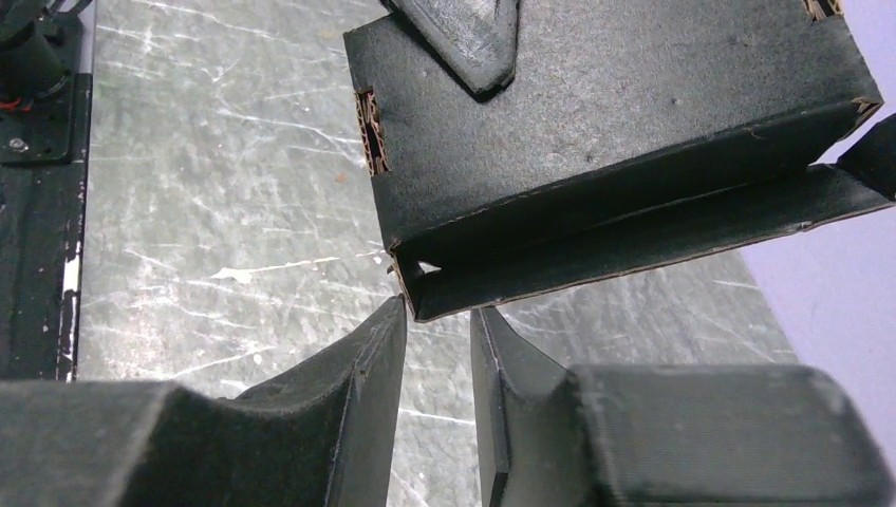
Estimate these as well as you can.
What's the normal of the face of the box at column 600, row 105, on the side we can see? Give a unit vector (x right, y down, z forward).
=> [-0.32, -0.17, -0.93]
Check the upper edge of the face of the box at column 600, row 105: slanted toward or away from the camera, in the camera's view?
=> Away
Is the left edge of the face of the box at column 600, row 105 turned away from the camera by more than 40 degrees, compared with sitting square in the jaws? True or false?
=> False
